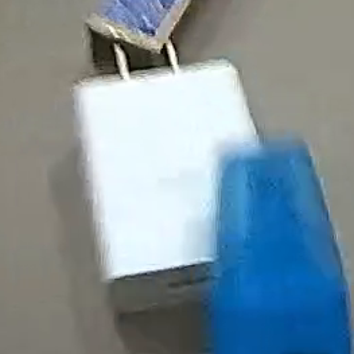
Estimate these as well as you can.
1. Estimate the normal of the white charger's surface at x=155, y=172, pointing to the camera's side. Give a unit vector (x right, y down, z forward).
(0.03, -0.48, -0.88)
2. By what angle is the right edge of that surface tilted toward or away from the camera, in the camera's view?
0 deg
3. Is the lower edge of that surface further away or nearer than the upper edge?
nearer
